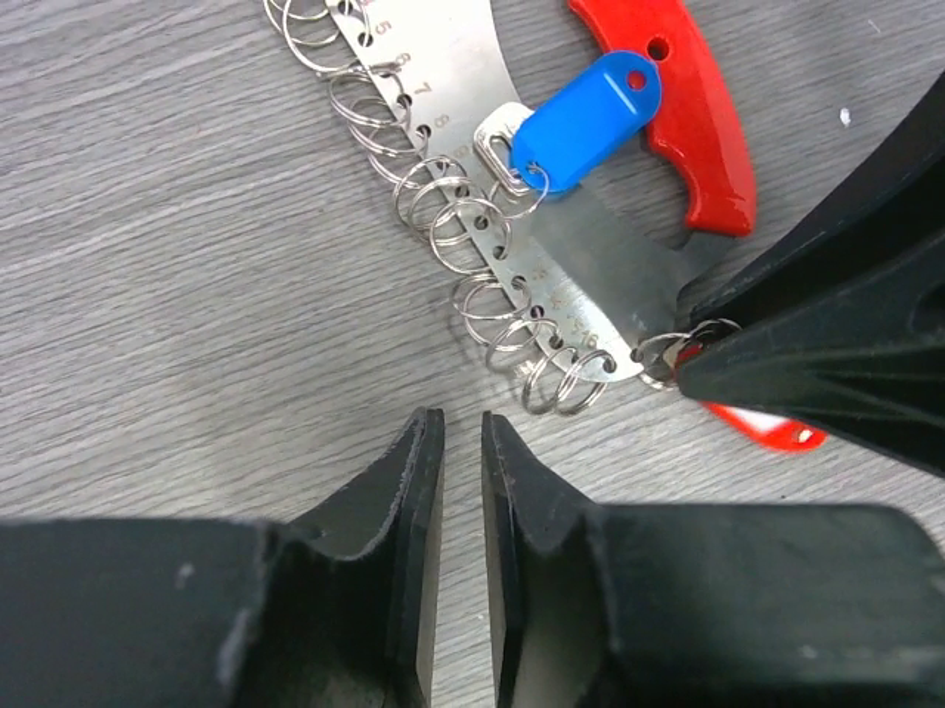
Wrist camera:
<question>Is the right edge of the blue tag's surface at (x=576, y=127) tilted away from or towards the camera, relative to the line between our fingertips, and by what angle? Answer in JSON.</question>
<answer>{"direction": "away", "degrees": 3}</answer>
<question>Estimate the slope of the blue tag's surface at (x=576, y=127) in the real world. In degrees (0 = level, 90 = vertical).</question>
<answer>3 degrees</answer>
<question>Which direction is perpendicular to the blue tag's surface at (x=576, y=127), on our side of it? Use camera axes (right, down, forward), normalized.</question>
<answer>x=0.06, y=0.04, z=-1.00</answer>
